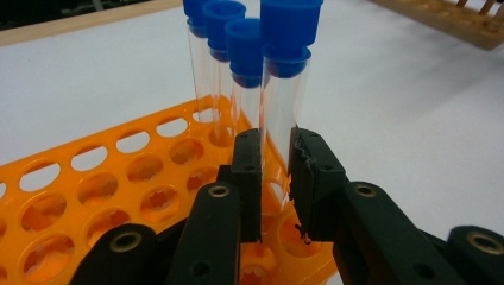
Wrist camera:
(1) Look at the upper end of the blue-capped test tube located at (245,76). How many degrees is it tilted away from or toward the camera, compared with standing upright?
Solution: 3° away from the camera
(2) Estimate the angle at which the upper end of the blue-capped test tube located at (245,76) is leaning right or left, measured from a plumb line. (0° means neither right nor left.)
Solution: 0°
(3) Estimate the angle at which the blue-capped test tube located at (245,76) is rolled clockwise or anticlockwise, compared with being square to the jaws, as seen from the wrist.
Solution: 2° clockwise
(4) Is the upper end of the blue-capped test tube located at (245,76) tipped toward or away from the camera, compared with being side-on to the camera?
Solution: Toward the camera
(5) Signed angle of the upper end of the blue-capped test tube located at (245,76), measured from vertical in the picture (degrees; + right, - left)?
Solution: 1
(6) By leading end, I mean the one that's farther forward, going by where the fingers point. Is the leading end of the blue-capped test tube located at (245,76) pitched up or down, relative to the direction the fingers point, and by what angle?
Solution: 61° down
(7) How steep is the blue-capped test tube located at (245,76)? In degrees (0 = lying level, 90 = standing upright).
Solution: 87°
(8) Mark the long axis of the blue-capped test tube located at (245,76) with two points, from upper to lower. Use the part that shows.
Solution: (246,18) and (245,128)
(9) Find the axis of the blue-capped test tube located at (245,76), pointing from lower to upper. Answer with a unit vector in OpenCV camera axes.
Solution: [0.03, -0.69, -0.72]
